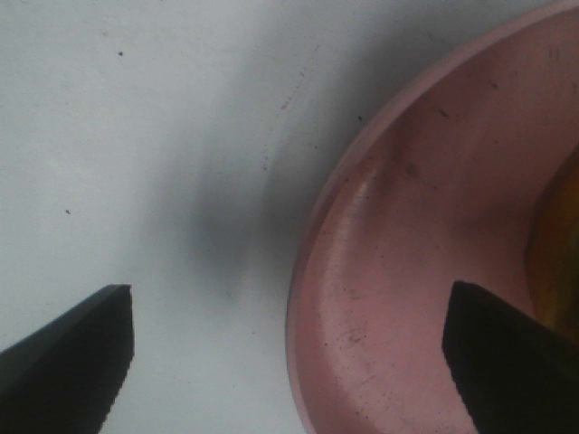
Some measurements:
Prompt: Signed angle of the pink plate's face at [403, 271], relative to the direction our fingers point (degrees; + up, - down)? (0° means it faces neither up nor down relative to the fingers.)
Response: 6

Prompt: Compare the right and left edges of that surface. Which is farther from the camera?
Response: the right edge

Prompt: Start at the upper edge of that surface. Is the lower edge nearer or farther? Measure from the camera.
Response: farther

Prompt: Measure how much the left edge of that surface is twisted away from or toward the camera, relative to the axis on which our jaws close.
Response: 6 deg toward the camera

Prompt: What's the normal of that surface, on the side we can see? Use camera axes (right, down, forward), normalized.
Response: [0.12, 0.29, -0.95]

